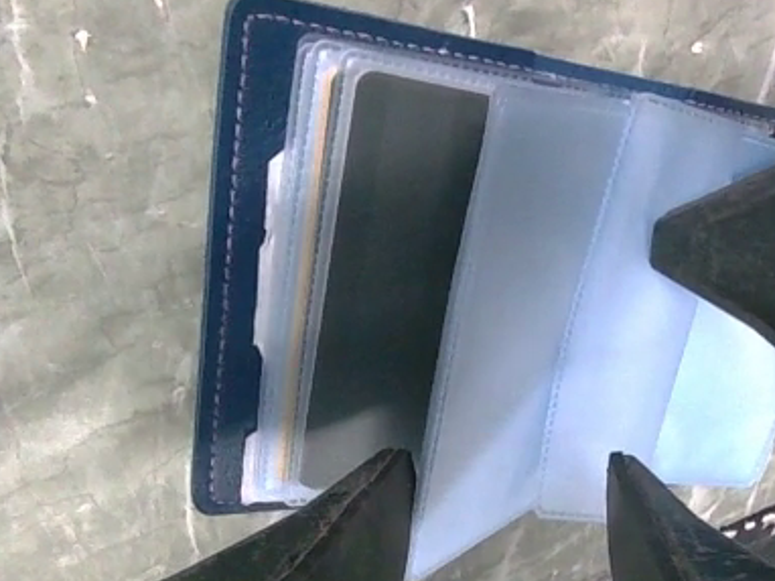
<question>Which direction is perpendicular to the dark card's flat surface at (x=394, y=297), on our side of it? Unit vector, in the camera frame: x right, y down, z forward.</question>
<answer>[0.26, 0.35, -0.90]</answer>
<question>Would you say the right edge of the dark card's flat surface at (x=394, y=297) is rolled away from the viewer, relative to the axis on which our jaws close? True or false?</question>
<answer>True.</answer>
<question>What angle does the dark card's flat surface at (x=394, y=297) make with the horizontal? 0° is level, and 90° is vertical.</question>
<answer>3°.</answer>
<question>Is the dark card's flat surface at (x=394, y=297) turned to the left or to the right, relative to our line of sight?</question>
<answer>To the right.</answer>
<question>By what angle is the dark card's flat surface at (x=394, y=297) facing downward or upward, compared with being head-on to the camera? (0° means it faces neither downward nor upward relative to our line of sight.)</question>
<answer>Downward by 22°.</answer>
